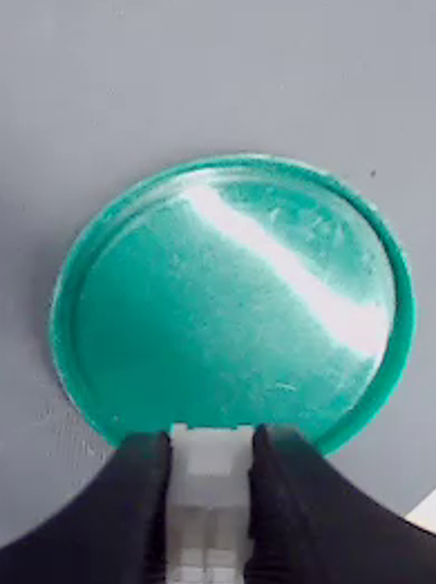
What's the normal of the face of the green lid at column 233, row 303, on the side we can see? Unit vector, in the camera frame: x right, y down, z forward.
[0.11, 0.19, -0.98]
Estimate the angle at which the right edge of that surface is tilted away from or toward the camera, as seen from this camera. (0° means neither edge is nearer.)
Away by 8 degrees.
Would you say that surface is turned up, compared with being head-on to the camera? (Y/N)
N
